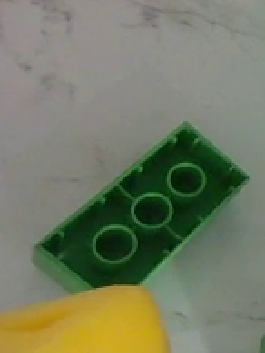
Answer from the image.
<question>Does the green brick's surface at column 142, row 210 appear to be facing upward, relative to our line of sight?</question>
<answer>Yes</answer>
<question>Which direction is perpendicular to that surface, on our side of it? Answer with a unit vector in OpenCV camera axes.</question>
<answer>[0.09, -0.40, -0.91]</answer>
